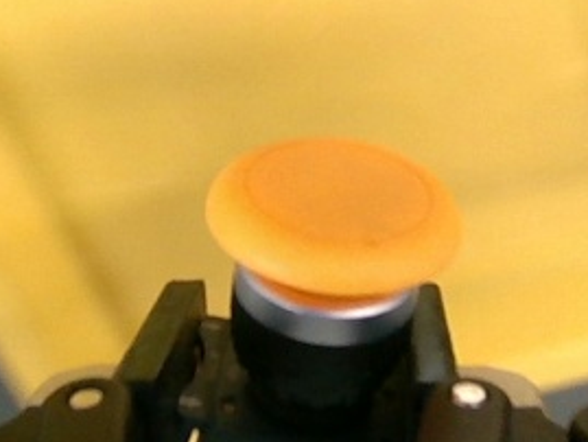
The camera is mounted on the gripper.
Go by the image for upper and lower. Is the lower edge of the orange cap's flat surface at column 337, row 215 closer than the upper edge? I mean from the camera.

yep

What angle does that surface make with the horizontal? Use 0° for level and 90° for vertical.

87 degrees

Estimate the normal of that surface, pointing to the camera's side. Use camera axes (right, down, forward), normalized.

[0.06, -0.80, -0.60]

